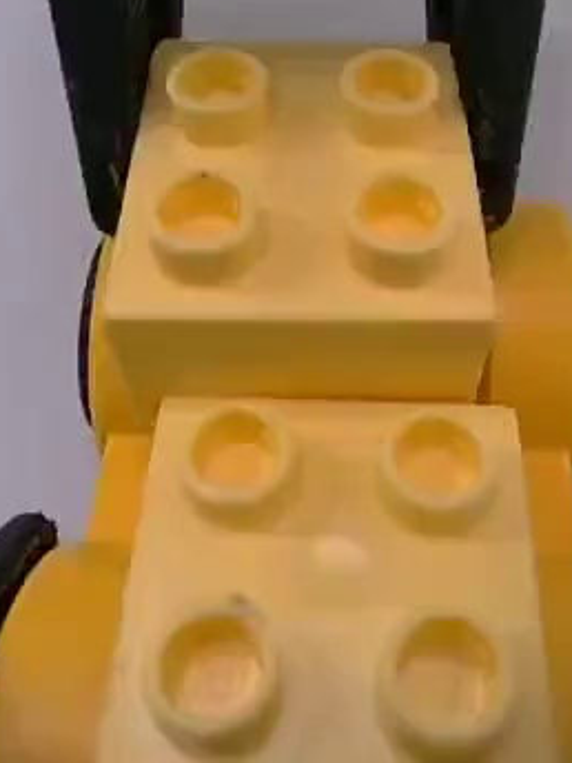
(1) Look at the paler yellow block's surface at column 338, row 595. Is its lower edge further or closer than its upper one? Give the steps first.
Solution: Normal (right, down, forward): (-0.05, -0.54, -0.84)
Result: closer
